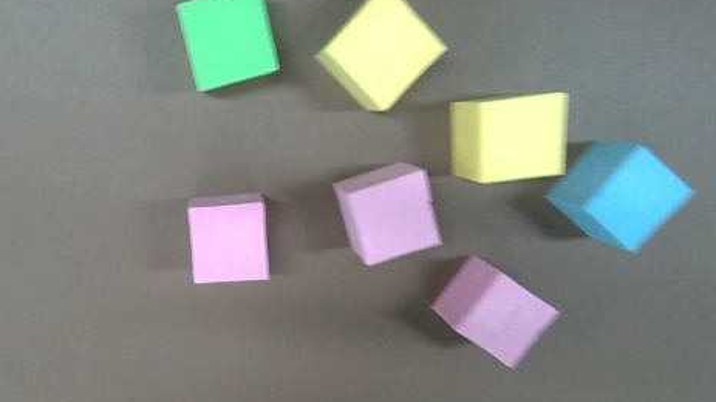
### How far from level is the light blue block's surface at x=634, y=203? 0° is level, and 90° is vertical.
0°

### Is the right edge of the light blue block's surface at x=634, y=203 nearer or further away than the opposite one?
further away

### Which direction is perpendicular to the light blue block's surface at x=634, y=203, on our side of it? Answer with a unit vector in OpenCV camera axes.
[0.21, 0.14, -0.97]

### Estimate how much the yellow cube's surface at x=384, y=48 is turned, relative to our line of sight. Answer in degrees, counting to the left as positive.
-14

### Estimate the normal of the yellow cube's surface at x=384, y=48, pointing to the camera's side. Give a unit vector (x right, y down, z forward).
[0.21, 0.15, -0.97]

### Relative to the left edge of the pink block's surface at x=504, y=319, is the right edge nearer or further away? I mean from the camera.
further away

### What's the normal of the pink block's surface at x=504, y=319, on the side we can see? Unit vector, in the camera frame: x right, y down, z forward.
[0.23, 0.12, -0.97]

